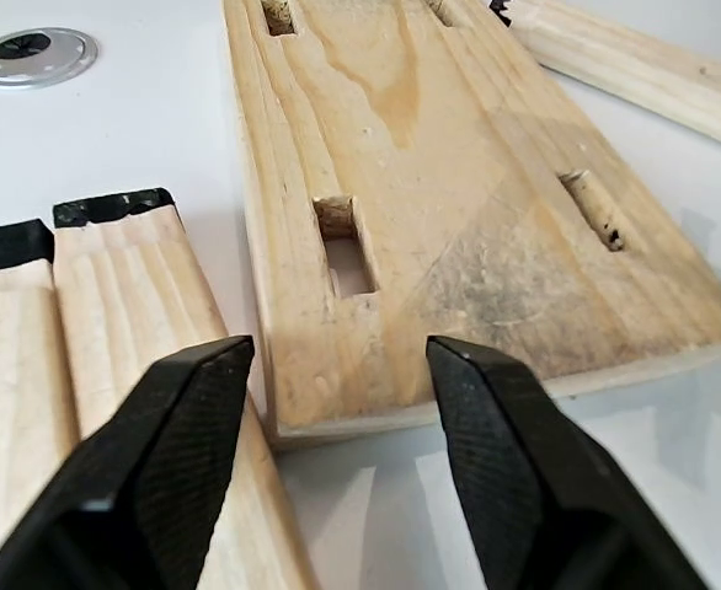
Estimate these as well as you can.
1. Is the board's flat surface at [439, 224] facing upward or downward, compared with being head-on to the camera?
Up
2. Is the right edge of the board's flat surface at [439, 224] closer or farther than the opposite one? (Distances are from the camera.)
Farther
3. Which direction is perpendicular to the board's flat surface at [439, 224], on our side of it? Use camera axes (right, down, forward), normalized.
(0.11, -0.53, -0.84)
